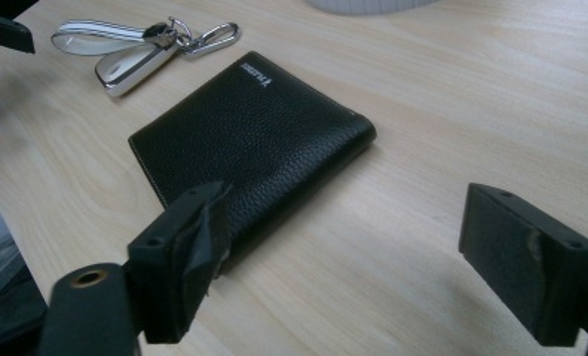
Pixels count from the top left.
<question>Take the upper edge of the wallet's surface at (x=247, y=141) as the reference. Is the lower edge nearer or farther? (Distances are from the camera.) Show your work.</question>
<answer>Normal (right, down, forward): [-0.31, -0.50, -0.81]
Result: nearer</answer>
